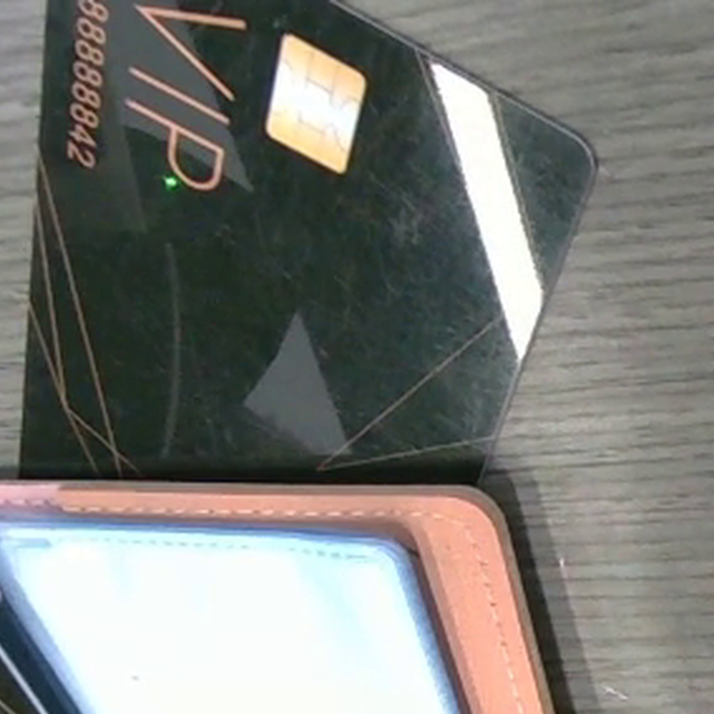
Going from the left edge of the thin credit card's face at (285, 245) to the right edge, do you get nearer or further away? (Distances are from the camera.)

nearer

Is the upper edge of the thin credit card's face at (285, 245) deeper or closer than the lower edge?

closer

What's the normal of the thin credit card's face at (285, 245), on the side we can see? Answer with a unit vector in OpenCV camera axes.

(-0.46, 0.38, -0.80)

